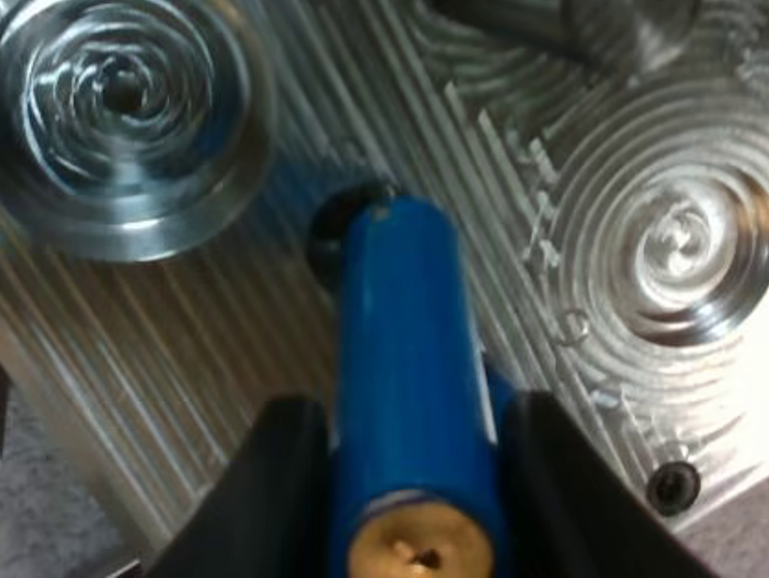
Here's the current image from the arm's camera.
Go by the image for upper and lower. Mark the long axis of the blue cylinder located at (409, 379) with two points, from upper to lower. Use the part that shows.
(398, 197) and (421, 575)
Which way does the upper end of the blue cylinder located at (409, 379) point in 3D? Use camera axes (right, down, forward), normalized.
x=-0.01, y=-0.44, z=0.90
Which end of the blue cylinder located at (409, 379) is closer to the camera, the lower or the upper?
The lower end
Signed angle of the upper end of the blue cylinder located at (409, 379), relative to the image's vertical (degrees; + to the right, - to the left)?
-4
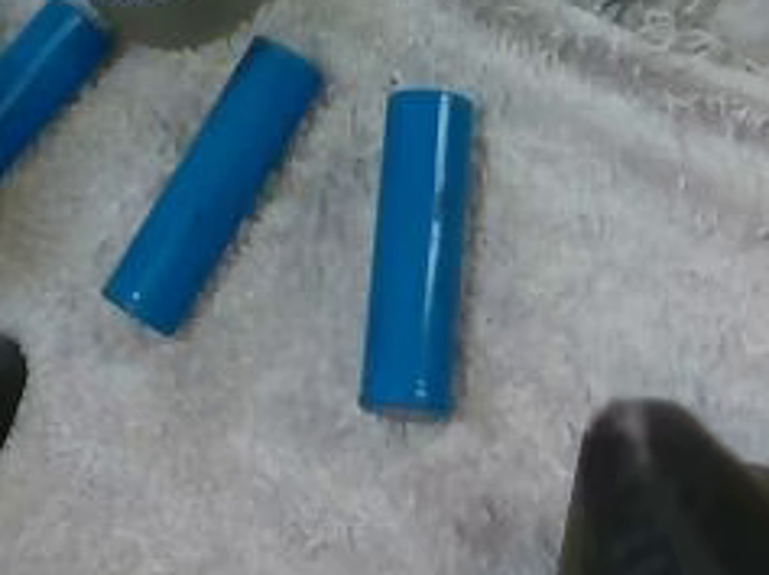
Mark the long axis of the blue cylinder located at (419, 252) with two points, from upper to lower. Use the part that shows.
(437, 91) and (402, 417)
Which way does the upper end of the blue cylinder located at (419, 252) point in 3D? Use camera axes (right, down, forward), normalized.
x=0.12, y=-0.97, z=0.22
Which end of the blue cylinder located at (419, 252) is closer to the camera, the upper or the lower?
The lower end
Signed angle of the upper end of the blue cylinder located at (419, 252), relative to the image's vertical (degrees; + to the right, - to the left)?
6
